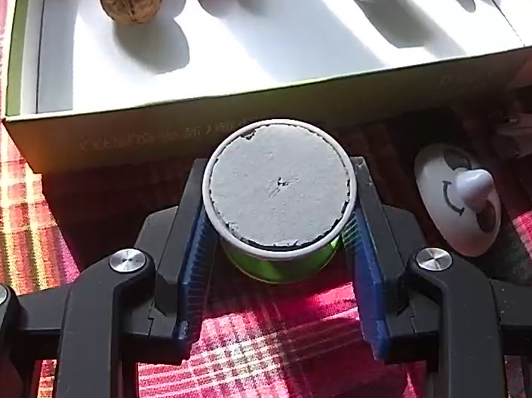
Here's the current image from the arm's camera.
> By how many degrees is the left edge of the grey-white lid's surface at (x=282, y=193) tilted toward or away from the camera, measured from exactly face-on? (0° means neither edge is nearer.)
3° toward the camera.
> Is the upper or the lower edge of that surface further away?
The upper edge.
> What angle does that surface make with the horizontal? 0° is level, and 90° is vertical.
6°.
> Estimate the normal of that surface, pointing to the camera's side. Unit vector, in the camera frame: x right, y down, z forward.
(0.01, -0.37, -0.93)
